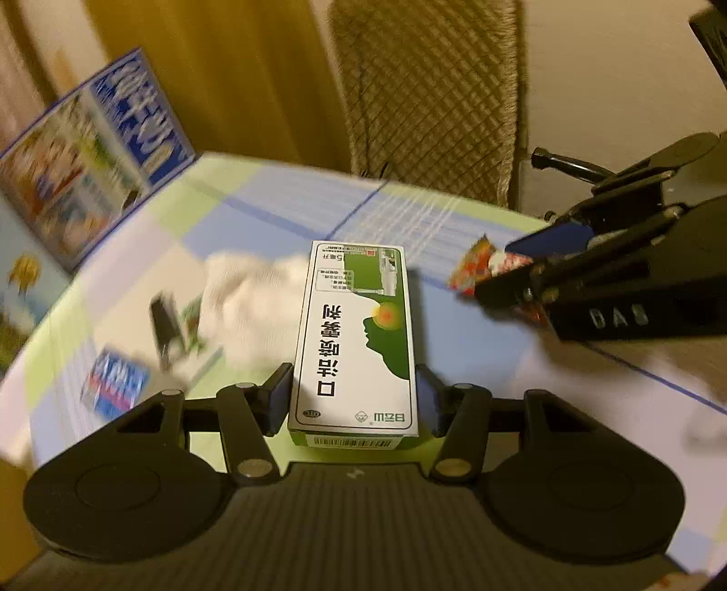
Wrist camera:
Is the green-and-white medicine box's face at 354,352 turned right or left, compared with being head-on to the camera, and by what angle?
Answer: right by 3 degrees
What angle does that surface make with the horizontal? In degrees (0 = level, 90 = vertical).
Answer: 17 degrees
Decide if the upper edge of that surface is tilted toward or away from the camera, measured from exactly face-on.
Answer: away from the camera
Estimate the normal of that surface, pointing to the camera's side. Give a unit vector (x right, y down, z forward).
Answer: [0.07, -0.63, -0.78]
